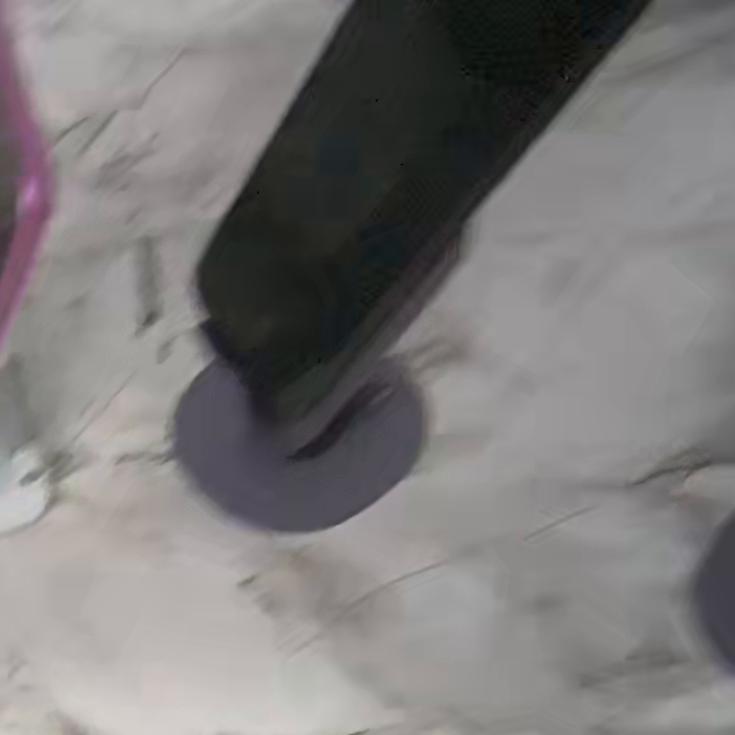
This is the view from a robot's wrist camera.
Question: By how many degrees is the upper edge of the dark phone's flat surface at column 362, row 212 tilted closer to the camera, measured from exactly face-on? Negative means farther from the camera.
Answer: 1

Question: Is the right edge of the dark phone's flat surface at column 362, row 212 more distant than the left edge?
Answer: No

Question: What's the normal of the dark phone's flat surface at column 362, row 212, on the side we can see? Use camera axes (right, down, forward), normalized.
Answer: (-0.72, 0.06, -0.69)

